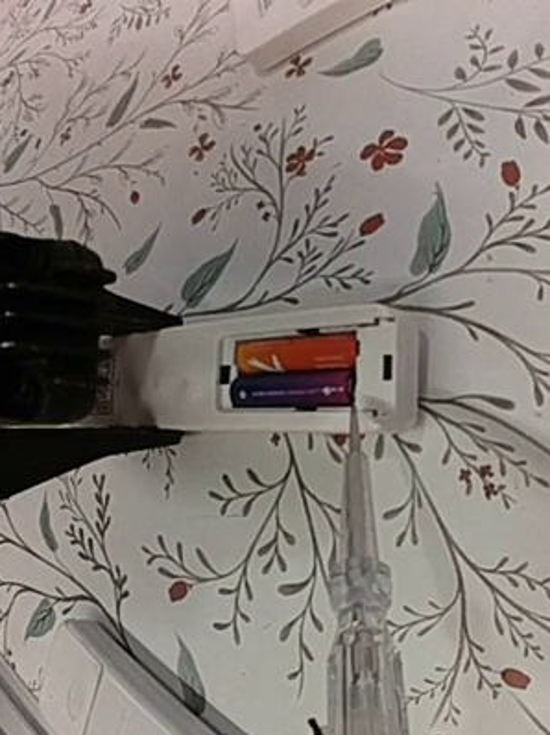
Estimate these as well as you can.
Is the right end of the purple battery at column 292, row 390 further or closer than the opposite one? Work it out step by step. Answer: Ends: right column 353, row 389; left column 231, row 392
Axis, left to right (right, down, forward): [0.81, -0.04, -0.59]
Result: Closer
